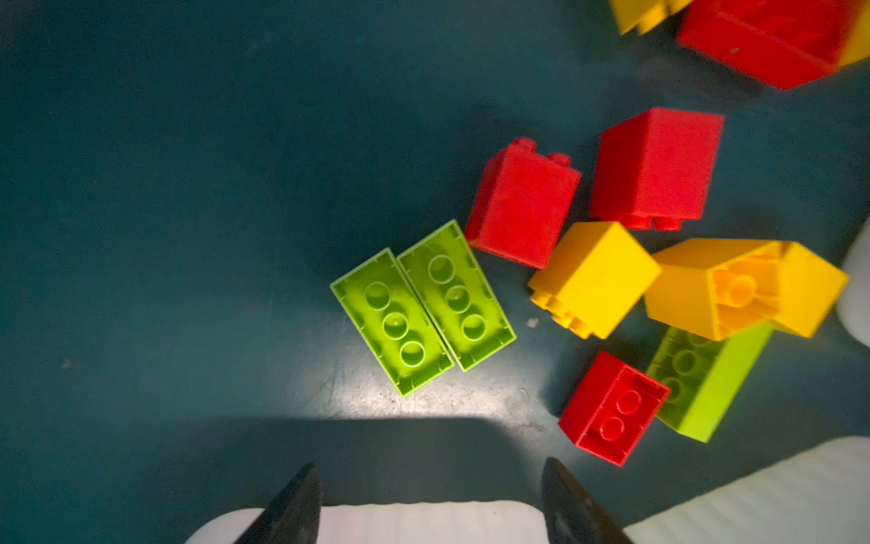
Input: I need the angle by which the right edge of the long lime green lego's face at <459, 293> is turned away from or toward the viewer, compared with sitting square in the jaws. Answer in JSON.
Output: {"direction": "away", "degrees": 2}
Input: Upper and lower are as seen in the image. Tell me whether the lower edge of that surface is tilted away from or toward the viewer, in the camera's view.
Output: Away.
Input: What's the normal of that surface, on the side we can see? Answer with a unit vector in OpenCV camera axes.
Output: [0.06, 0.24, -0.97]
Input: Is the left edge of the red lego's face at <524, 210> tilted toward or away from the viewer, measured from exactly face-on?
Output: Toward.
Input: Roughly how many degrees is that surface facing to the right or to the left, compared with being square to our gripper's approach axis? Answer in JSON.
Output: {"direction": "right", "degrees": 3}
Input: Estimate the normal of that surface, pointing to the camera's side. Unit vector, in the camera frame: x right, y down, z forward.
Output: [0.08, 0.17, -0.98]
